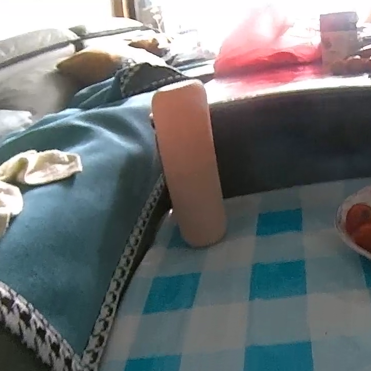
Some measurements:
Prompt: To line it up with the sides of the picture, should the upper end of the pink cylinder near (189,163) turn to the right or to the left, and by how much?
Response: Turn it 8° right

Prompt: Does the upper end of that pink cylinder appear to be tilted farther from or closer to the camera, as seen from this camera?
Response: Closer

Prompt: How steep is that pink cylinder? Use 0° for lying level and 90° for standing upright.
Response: 85°

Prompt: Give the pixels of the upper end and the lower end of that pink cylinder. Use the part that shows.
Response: (180,81) and (204,246)

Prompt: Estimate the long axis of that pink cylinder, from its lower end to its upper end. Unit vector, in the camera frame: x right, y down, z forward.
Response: x=-0.20, y=-0.92, z=-0.35

